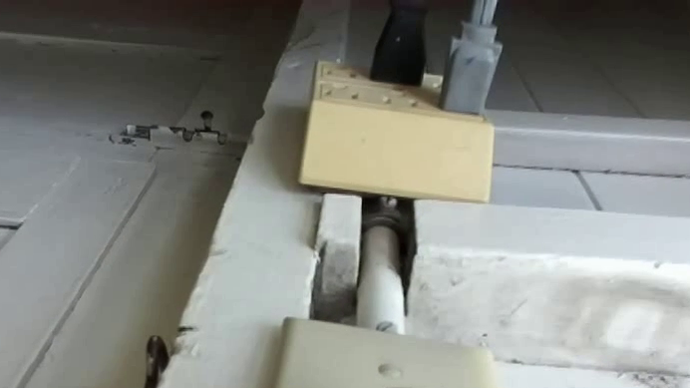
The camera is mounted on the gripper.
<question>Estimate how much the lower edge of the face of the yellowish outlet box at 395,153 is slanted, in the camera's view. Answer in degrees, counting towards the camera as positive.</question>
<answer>22</answer>
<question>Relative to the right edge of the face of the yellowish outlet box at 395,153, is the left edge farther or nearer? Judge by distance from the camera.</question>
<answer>Nearer.</answer>
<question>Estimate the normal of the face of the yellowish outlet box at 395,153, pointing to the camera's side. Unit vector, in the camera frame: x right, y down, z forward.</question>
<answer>x=0.12, y=-0.33, z=-0.94</answer>
